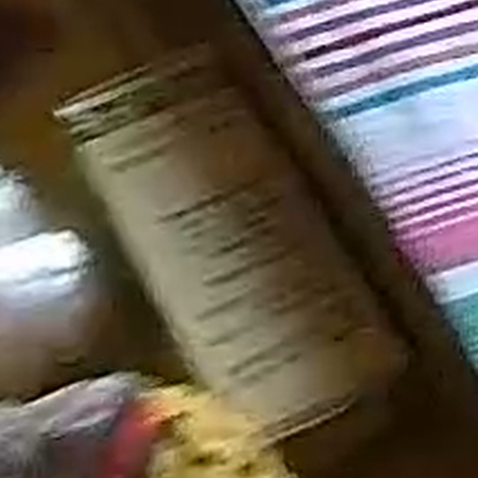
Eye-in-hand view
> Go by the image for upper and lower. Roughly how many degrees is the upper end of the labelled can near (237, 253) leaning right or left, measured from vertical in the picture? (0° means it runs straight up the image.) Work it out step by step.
Ends: upper (122, 65); lower (354, 437)
Result: 32 degrees left
